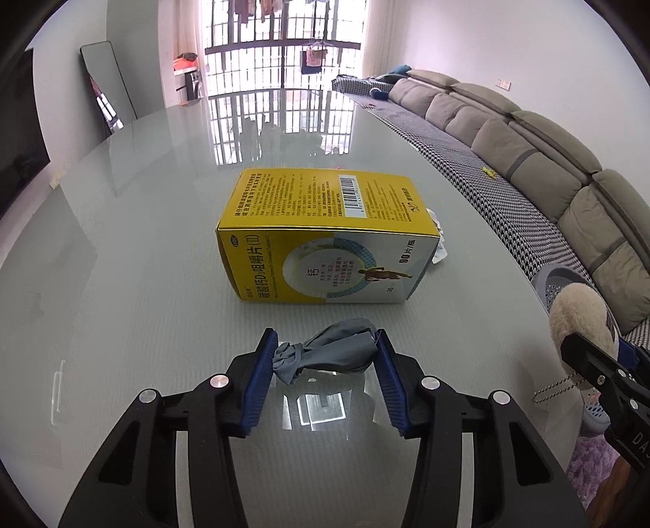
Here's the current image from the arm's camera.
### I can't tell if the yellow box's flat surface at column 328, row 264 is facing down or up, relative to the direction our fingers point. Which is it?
down

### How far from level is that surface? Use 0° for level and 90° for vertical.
89°

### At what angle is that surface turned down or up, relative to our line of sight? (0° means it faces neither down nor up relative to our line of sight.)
47° down

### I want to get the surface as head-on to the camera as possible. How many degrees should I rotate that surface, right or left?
turn it 1° left

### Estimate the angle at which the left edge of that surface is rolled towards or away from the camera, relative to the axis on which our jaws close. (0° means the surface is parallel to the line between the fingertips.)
0°

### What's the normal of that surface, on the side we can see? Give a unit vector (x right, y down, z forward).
[0.00, 0.73, -0.68]

